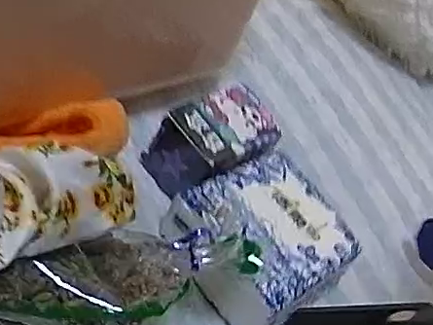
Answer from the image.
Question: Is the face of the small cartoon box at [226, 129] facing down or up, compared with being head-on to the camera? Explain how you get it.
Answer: Normal (right, down, forward): [0.55, -0.59, -0.59]
Result: up

